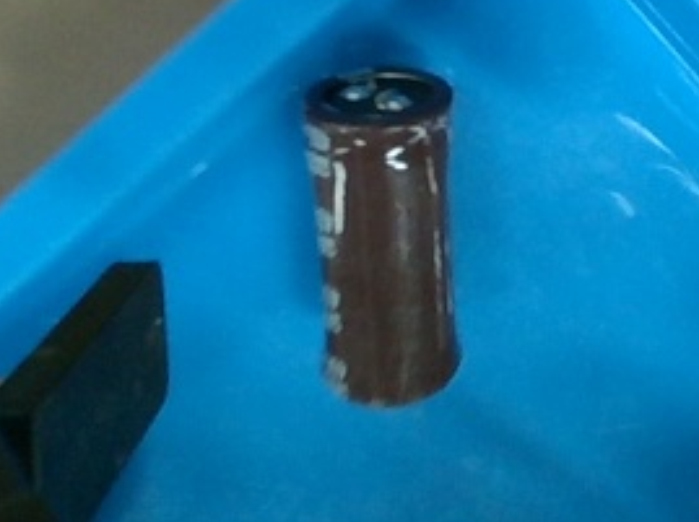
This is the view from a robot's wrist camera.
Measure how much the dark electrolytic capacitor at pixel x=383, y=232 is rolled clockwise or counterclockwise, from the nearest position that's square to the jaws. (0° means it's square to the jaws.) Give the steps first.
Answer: Ends: lower x=395, y=408; upper x=373, y=69
Axis, upper to lower (right, down, forward): (0.09, 0.87, 0.48)
Fingers: (0.16, -0.38, 0.91)
Result: 1 degree counterclockwise
